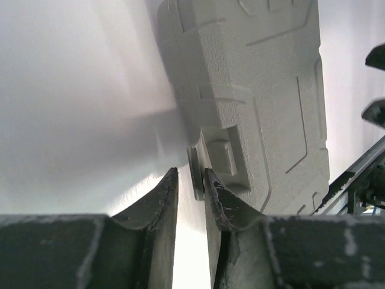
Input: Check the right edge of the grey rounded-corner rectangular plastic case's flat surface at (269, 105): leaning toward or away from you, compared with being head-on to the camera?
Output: Away.
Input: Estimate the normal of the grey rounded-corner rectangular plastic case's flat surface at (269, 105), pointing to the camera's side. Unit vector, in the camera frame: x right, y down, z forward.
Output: x=0.60, y=0.12, z=-0.79
